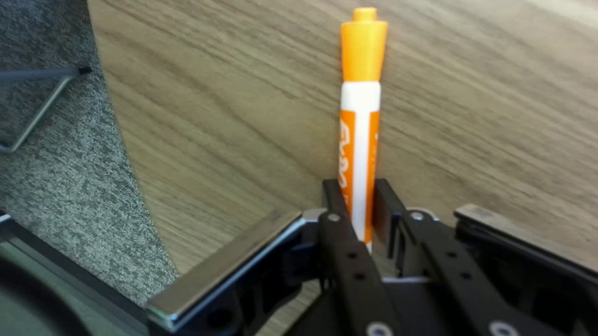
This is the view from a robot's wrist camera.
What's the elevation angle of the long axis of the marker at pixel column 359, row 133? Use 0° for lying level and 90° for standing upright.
2 deg.
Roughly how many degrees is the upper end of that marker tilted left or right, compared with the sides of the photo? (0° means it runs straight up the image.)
1 deg right.
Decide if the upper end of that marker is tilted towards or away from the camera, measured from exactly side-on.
Towards the camera.
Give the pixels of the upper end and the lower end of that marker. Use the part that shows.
column 361, row 7 and column 356, row 249
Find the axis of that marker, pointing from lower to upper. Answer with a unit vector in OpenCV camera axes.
x=-0.02, y=-0.97, z=-0.25
